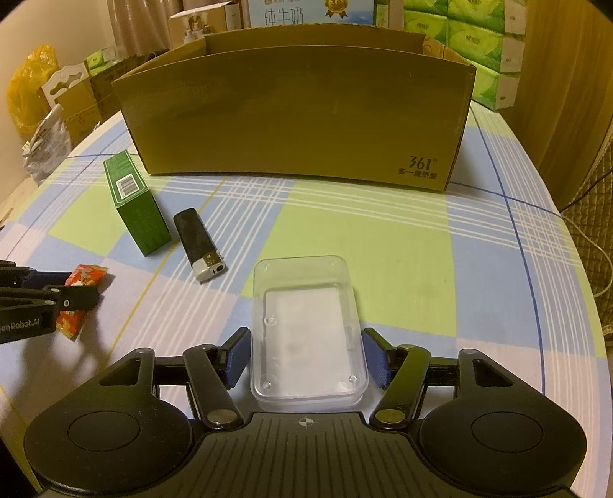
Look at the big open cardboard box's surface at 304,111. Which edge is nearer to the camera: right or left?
The right edge.

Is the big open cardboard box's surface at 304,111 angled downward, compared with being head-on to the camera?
Yes.

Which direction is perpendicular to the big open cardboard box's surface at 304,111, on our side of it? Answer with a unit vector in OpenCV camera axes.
x=-0.18, y=0.77, z=-0.61

